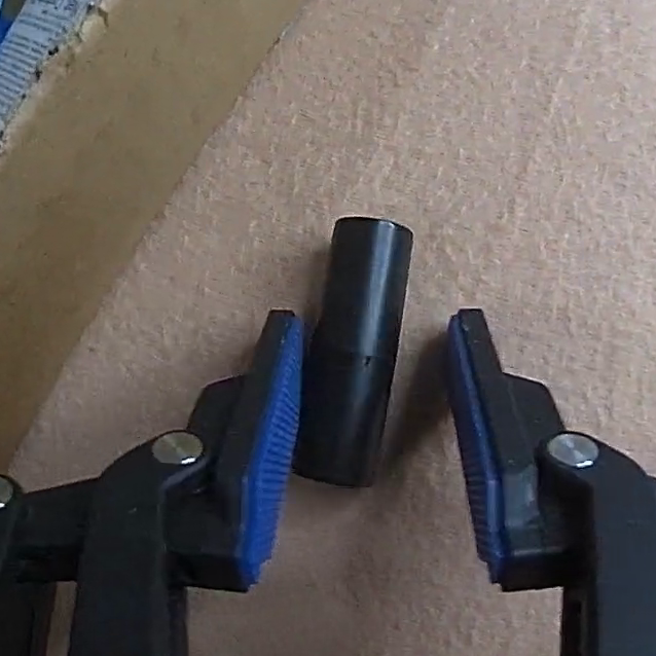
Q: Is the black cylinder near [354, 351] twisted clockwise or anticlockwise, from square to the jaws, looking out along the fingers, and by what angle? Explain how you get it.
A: Ends: upper [373, 217]; lower [335, 484]
Axis, lower to upper (right, down, forward): x=0.15, y=-0.99, z=0.08
Fingers: x=0.06, y=-0.49, z=0.87
Result: 9° clockwise
